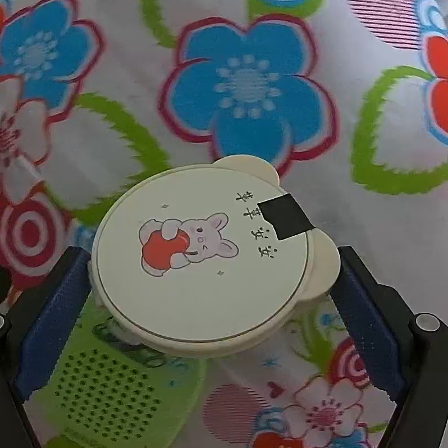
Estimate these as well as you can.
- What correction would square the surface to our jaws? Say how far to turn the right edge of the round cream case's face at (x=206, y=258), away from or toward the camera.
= turn it 4 deg away from the camera
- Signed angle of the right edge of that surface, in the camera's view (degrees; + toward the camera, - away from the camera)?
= 5
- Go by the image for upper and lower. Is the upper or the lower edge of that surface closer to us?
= the lower edge
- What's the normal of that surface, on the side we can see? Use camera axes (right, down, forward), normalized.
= [-0.04, -0.48, -0.88]
